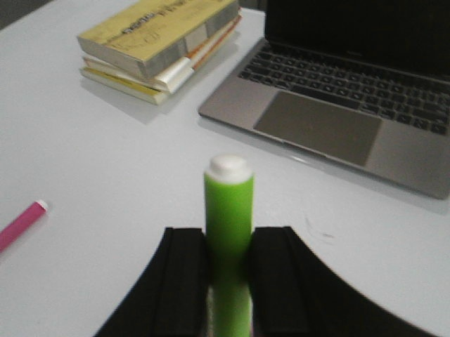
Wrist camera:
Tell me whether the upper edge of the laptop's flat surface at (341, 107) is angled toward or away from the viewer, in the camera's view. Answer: Away from the viewer.
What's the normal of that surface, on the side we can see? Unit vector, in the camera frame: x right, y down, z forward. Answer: [-0.06, -0.64, -0.77]
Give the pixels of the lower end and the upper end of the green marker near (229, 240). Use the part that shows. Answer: (229, 336) and (229, 154)
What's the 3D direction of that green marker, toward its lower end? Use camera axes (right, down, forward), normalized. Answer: [0.01, 0.89, 0.46]
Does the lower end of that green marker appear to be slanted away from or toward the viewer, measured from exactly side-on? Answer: Away from the viewer.
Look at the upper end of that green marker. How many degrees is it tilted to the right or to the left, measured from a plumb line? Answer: 8° to the right.
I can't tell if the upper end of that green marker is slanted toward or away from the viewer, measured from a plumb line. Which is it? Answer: Away from the viewer.
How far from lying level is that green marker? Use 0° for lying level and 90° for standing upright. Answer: 67°.
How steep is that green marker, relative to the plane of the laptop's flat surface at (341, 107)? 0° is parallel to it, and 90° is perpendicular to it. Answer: 67°.
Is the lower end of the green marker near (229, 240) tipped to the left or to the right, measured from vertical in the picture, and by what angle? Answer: 0°.
